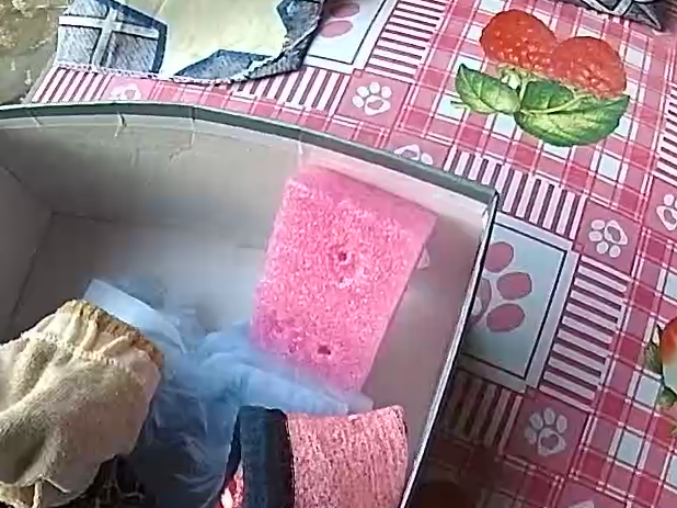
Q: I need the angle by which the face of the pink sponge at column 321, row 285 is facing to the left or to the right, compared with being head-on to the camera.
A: Left by 24 degrees.
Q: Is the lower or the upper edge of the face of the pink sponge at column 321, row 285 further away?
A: Lower.
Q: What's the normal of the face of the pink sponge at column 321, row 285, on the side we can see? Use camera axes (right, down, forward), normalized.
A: [-0.35, 0.32, -0.88]
